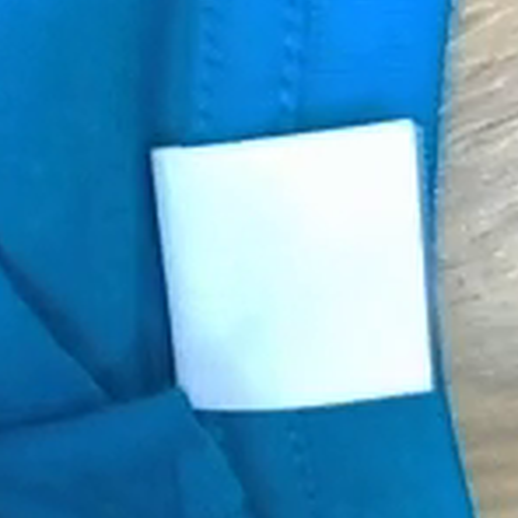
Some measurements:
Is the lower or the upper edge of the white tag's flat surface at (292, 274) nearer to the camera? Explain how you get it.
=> Normal (right, down, forward): (0.03, 0.23, -0.97)
Result: the upper edge
